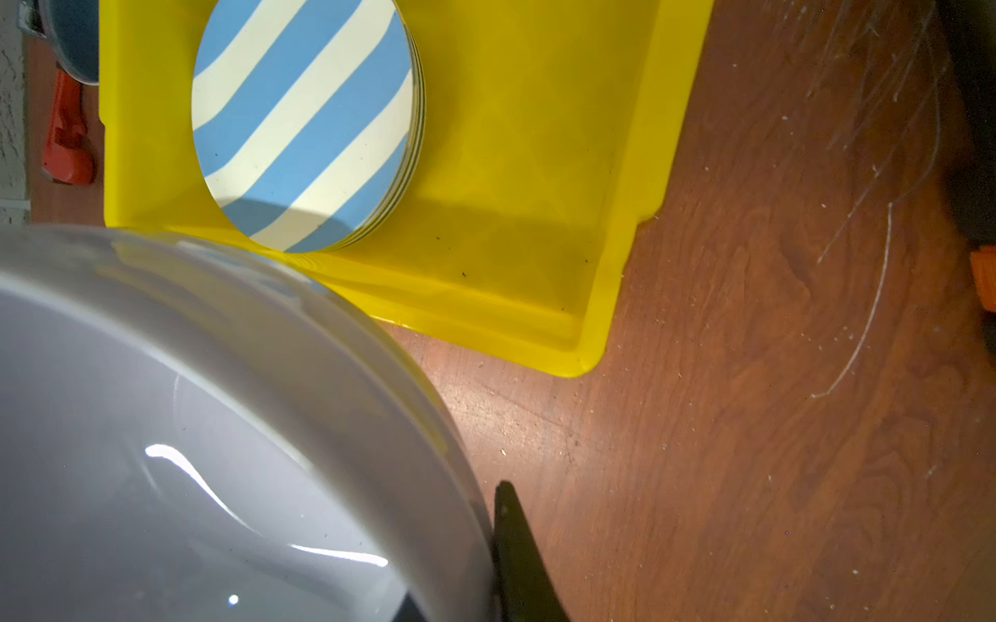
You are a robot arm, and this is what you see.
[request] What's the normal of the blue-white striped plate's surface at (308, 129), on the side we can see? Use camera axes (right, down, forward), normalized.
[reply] (-0.25, 0.15, -0.96)
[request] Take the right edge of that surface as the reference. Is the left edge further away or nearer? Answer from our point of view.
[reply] Further away.
